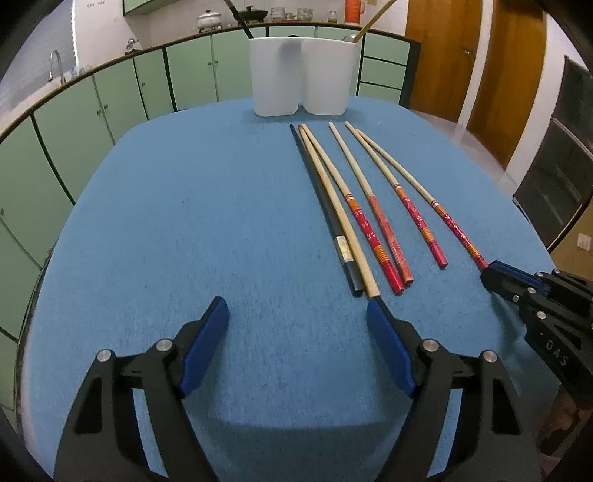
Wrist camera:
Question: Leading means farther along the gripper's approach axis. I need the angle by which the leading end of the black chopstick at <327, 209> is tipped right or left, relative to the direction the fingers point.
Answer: 12° left.

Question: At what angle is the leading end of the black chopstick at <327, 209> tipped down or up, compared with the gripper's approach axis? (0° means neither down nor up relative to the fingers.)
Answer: 35° up.

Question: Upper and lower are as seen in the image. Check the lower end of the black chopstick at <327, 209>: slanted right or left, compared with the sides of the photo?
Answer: Right.

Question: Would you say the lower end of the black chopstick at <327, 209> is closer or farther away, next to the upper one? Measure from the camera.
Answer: Closer.

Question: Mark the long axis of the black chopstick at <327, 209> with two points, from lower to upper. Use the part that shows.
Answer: <360, 296> and <290, 124>

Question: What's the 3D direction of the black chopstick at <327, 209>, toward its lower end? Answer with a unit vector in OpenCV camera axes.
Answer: x=0.18, y=0.75, z=-0.63

